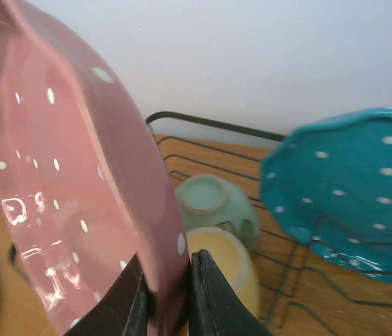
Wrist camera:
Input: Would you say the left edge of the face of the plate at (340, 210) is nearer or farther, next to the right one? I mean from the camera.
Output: farther
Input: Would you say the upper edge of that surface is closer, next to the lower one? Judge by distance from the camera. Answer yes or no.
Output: yes
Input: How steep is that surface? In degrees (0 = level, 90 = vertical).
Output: 89 deg
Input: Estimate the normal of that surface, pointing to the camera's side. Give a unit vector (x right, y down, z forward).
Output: (-0.50, 0.62, -0.61)
